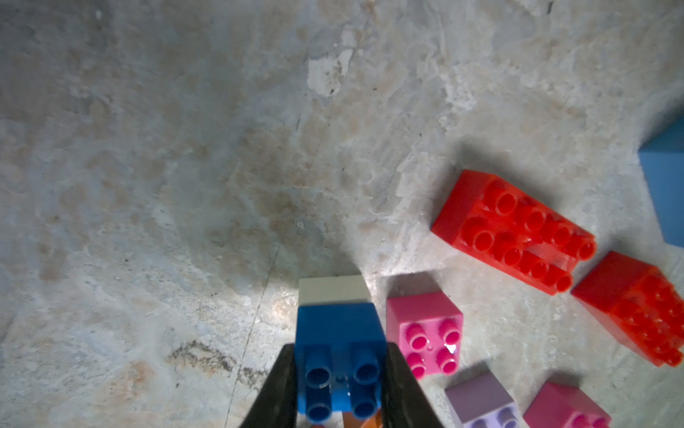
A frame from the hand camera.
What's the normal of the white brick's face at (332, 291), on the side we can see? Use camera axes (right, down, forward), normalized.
x=-0.03, y=-0.96, z=-0.28

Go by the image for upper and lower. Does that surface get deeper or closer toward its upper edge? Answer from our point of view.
Deeper.

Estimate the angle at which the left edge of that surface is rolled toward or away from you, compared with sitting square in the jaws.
2° away from me.

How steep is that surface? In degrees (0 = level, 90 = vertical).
89°.

